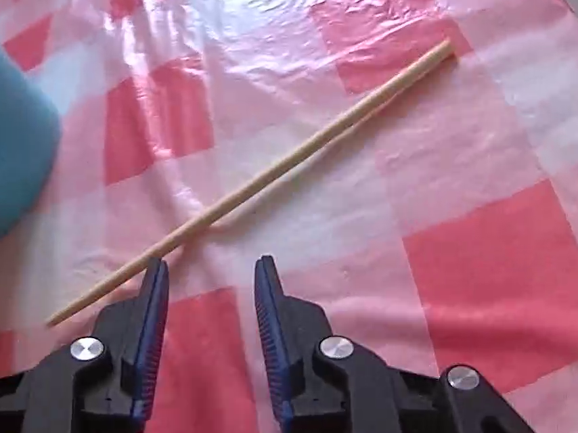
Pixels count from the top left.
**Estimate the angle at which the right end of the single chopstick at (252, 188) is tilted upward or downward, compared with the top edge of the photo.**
35° up.

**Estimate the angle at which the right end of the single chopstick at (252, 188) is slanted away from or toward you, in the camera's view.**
4° toward.

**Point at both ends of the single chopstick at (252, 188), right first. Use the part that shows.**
(451, 45) and (46, 324)

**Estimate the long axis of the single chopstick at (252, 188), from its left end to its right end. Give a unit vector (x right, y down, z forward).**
[0.83, -0.56, -0.02]

